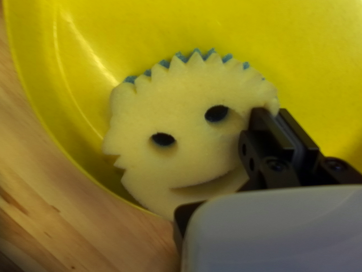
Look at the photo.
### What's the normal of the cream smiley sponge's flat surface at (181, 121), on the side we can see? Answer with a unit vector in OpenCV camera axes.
(-0.02, 0.42, -0.91)

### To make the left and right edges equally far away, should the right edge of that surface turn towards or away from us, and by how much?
Turn it away from us by 1 degree

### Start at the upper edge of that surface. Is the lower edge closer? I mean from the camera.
No

